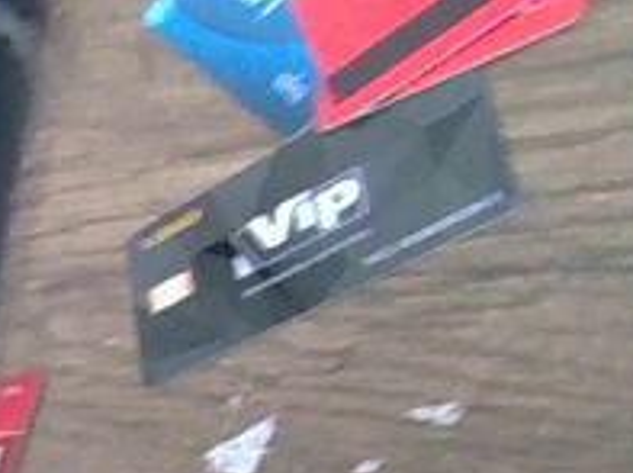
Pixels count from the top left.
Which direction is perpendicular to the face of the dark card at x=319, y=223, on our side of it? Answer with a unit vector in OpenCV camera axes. (-0.42, -0.57, -0.71)
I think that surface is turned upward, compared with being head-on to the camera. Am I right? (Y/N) Y
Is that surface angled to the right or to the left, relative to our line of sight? left
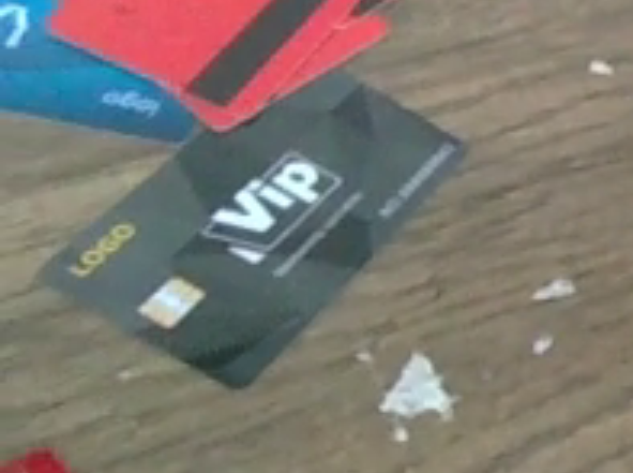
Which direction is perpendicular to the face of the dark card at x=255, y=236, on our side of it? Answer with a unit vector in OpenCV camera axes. (-0.02, -0.48, -0.87)
